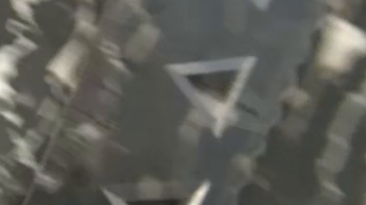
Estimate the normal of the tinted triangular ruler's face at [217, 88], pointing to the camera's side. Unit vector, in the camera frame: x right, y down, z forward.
x=0.17, y=0.14, z=-0.98

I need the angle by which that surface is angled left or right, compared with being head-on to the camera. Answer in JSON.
{"direction": "right", "degrees": 13}

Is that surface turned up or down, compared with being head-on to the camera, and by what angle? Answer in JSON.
{"direction": "down", "degrees": 7}

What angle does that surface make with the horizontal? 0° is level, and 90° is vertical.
0°

